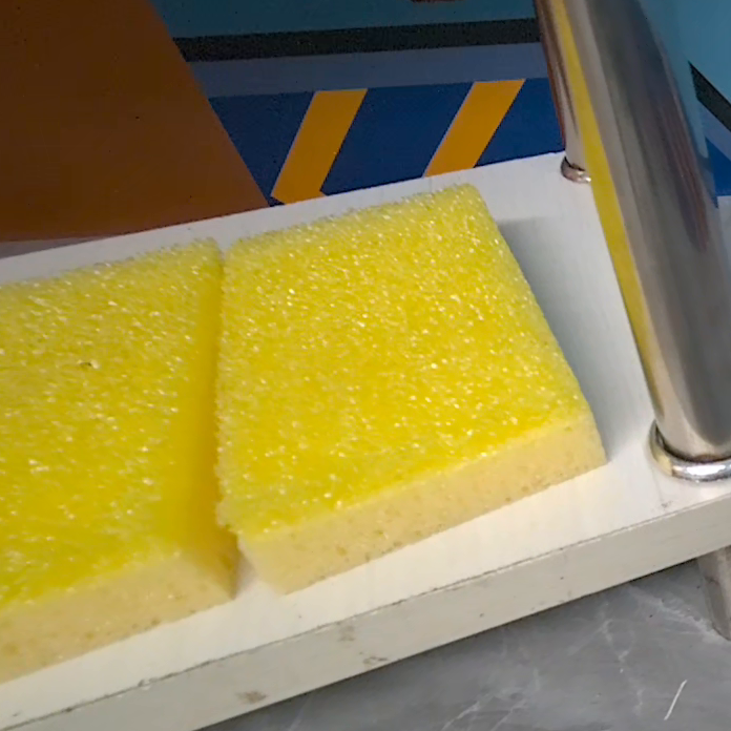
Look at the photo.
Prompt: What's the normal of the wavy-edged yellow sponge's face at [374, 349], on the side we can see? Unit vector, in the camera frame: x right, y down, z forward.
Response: [-0.40, -0.77, -0.50]

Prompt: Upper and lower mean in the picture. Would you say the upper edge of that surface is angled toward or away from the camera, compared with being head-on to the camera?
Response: away from the camera

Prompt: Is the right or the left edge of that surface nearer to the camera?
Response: the right edge

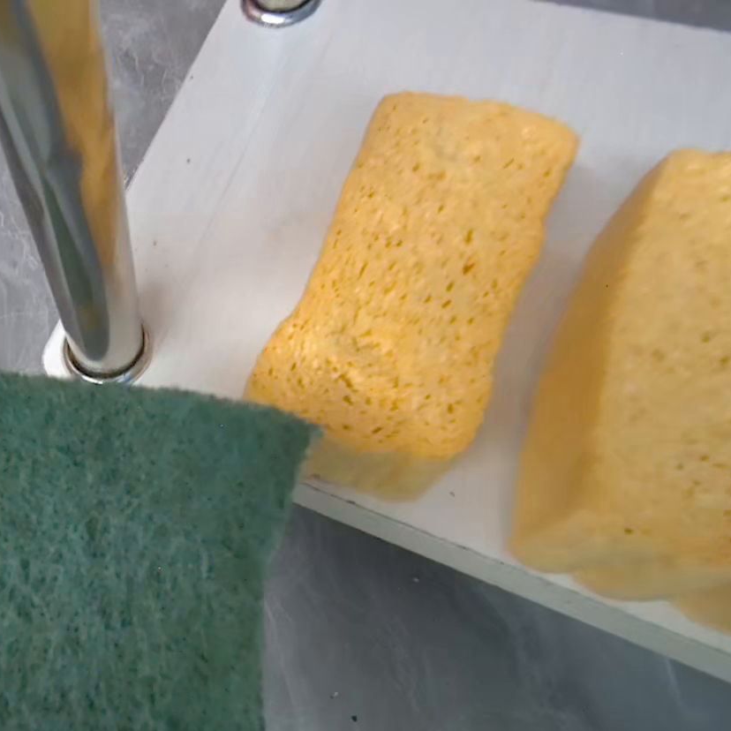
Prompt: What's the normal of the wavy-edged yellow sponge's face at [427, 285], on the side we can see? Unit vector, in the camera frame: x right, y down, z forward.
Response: [0.23, -0.48, -0.85]

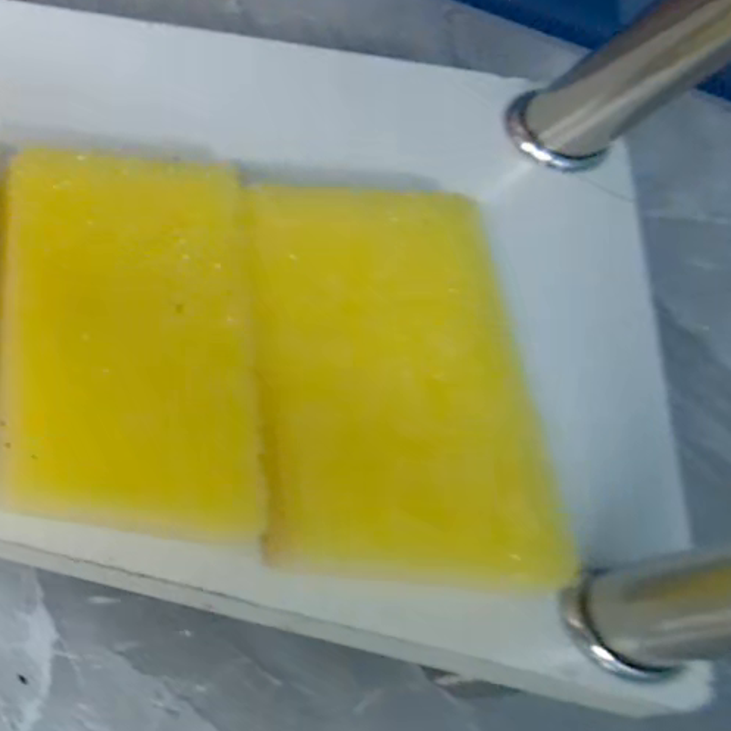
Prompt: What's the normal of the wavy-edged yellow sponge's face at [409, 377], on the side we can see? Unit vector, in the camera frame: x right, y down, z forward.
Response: [0.48, -0.38, -0.79]

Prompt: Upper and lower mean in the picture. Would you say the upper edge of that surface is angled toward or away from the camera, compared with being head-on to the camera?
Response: away from the camera

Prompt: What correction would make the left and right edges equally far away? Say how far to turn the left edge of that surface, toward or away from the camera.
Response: turn it away from the camera by 33°

